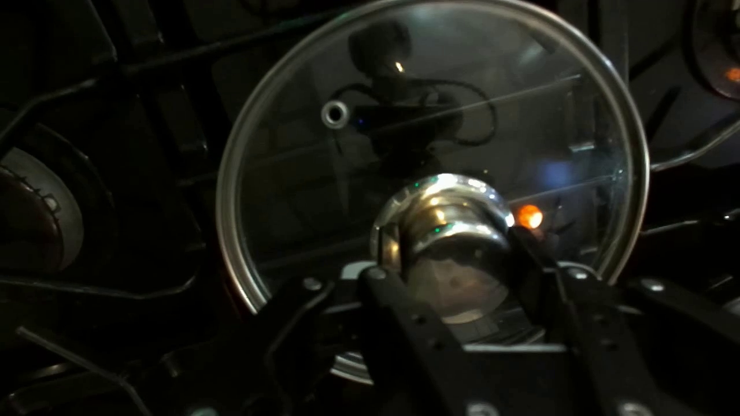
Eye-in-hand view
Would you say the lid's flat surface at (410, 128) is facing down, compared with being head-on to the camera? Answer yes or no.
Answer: Yes
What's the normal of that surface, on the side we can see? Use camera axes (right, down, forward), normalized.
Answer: x=0.06, y=0.45, z=-0.89
